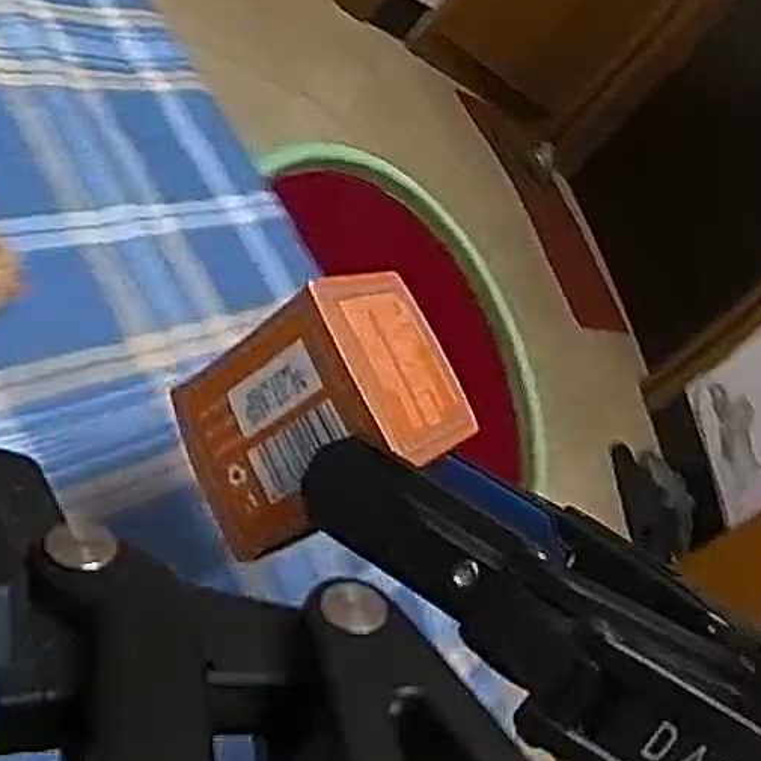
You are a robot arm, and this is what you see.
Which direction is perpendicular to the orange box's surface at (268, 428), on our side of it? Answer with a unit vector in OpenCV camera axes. x=-0.43, y=0.10, z=-0.90
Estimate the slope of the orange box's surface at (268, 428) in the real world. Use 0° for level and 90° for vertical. 86°
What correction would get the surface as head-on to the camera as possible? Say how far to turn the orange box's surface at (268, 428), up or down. turn it 9° up
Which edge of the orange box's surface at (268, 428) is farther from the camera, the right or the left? left
